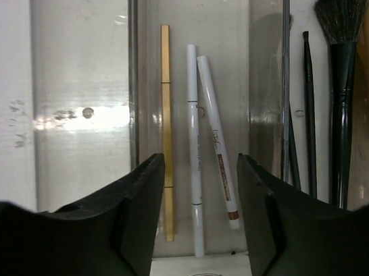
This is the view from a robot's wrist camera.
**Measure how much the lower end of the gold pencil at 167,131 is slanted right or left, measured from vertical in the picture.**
2 deg right.

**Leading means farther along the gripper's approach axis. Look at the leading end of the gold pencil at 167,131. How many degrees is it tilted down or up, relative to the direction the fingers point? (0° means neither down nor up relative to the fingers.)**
44 deg up.

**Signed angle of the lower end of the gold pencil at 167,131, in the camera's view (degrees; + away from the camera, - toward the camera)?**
5

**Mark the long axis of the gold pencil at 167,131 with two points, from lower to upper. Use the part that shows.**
171,241 and 164,24

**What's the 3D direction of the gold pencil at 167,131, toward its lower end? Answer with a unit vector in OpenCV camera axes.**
x=0.03, y=0.99, z=0.11

